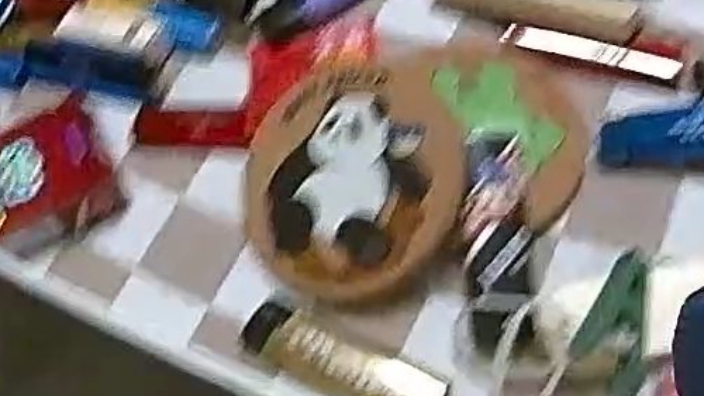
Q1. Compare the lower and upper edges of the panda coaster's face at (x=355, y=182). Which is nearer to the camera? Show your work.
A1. Normal (right, down, forward): x=-0.44, y=-0.24, z=-0.87
Result: lower

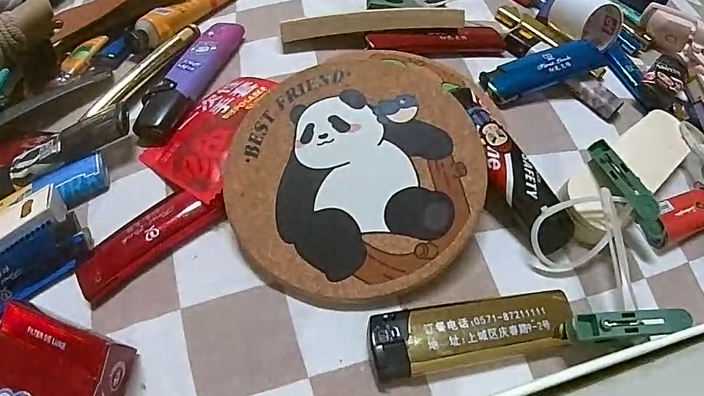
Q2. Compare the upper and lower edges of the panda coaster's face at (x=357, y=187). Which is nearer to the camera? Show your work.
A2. Normal (right, down, forward): x=0.00, y=-0.24, z=-0.97
Result: lower

